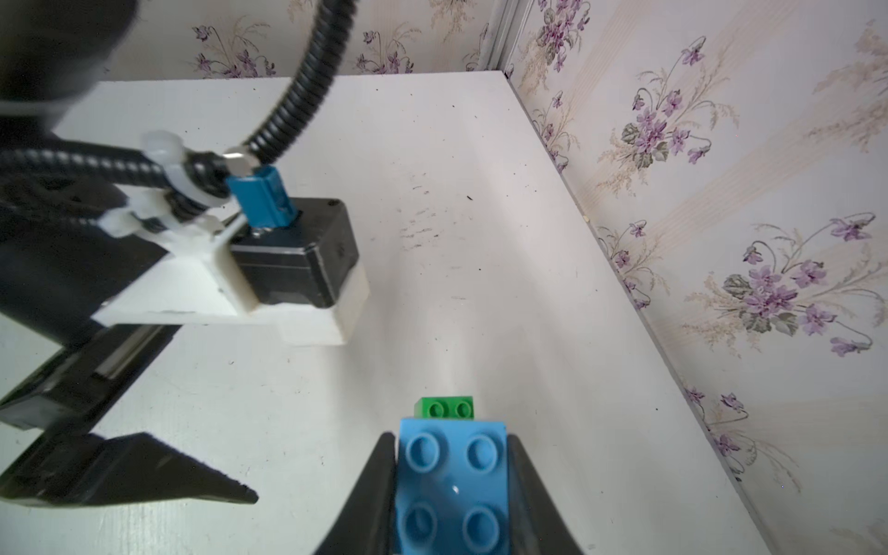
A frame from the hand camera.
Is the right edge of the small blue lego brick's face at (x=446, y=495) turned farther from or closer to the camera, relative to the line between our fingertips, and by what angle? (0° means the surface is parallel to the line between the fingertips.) 3° farther from the camera
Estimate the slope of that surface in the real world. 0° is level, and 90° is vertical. 10°
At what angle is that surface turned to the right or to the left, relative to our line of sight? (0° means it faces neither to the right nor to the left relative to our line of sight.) 2° to the right
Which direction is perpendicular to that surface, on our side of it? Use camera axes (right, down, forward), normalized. [0.04, -0.39, -0.92]
